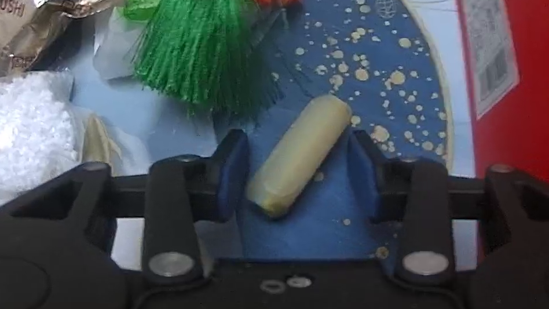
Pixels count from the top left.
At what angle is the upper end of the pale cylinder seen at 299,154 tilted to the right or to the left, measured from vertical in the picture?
Right by 34 deg
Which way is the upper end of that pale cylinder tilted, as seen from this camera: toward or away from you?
Away
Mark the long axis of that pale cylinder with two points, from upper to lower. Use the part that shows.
337,97 and 261,210
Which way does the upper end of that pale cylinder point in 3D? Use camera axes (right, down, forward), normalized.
x=0.56, y=-0.81, z=0.20
